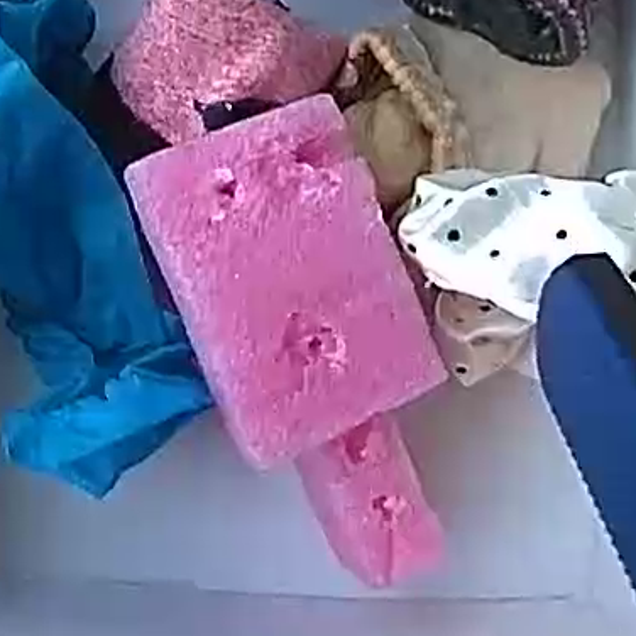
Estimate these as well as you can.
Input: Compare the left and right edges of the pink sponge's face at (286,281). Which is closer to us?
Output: The left edge.
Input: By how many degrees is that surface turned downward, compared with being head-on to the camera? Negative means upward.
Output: 1
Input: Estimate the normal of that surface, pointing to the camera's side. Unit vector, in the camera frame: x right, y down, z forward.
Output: x=0.32, y=0.05, z=-0.95
